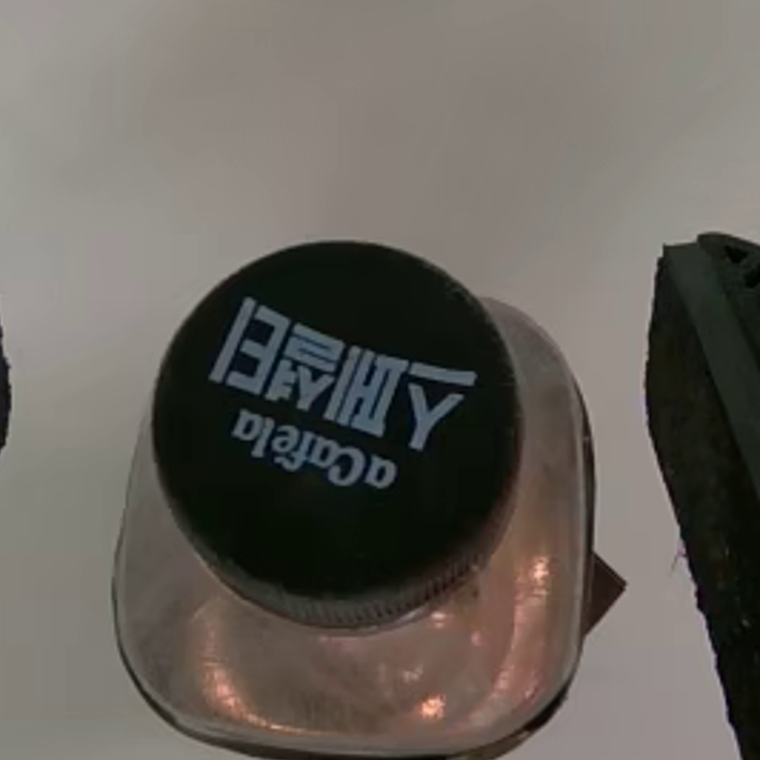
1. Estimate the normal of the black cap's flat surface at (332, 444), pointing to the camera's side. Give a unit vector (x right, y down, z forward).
[-0.02, -0.25, -0.97]
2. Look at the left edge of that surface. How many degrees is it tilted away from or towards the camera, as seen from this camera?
3° away
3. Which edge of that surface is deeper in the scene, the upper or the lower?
Upper
